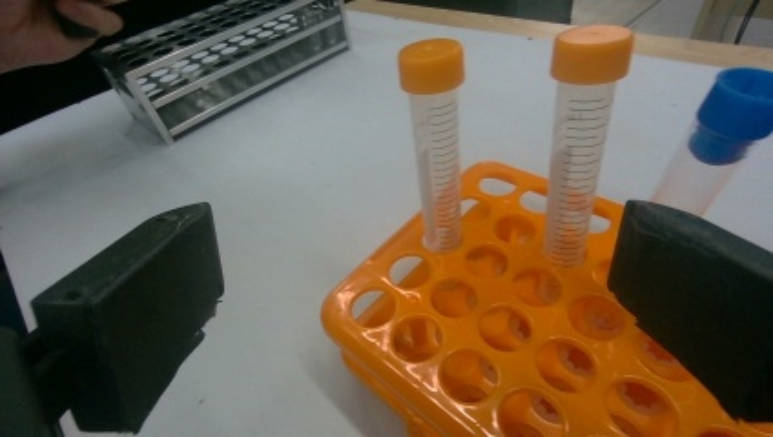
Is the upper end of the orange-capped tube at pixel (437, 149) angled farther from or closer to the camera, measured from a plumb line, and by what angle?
2° farther.
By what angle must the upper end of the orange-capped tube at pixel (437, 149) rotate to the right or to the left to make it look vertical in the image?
Turn it 3° right.
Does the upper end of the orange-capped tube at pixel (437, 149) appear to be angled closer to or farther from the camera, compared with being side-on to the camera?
Closer.
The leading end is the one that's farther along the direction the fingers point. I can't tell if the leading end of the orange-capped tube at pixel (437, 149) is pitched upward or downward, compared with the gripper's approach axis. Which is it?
Down.
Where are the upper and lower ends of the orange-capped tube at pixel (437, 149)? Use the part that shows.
(431, 39) and (442, 250)
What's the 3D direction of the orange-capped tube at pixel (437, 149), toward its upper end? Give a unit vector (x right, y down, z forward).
x=-0.13, y=-0.74, z=-0.66
